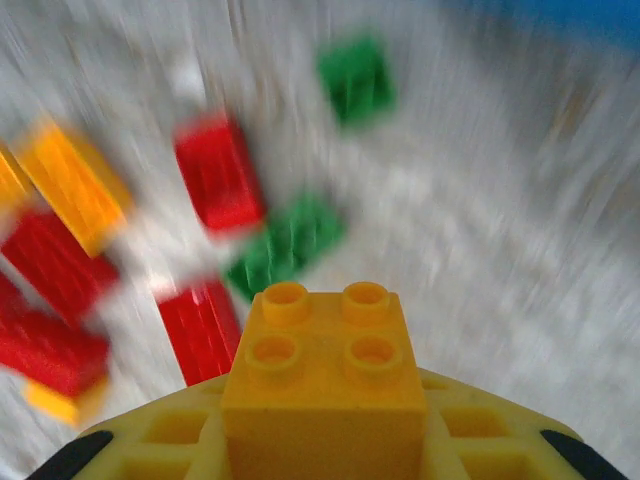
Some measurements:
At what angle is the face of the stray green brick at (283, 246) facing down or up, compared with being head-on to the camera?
6° down

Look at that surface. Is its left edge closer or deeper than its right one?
deeper

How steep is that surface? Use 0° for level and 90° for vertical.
4°

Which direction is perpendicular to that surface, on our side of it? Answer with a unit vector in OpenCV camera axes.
x=-0.16, y=0.08, z=-0.98

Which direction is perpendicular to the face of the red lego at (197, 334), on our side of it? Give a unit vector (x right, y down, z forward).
x=-0.07, y=0.15, z=-0.99

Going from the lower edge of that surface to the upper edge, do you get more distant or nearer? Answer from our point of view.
nearer

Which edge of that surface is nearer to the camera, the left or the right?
the right edge

